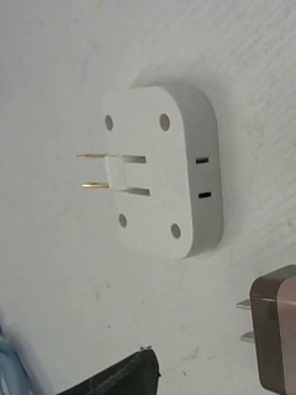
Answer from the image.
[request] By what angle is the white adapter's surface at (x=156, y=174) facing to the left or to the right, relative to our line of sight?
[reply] 54° left
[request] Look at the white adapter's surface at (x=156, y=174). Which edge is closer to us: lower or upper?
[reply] upper
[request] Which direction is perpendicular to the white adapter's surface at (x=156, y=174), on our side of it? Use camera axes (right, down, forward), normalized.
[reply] (-0.81, 0.15, -0.56)
